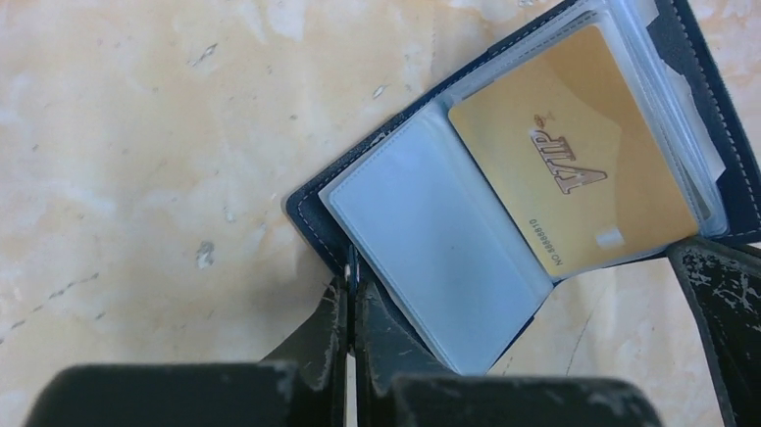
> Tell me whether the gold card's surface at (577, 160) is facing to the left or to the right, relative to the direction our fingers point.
left
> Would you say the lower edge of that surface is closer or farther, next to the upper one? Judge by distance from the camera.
farther
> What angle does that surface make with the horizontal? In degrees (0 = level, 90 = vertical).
55°
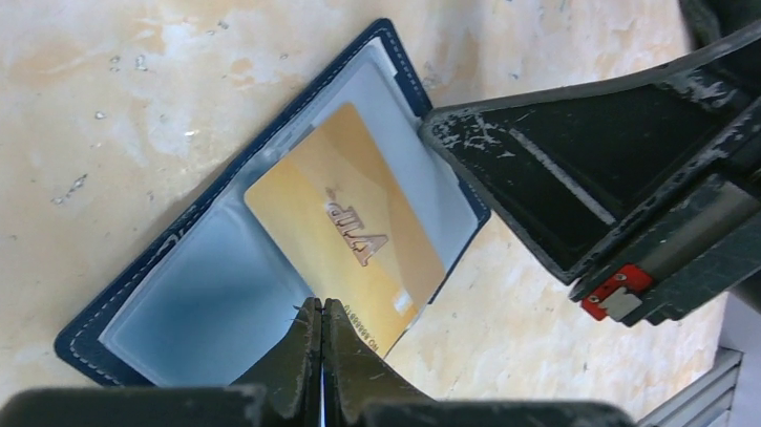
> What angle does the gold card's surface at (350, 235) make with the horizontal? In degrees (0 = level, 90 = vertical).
6°
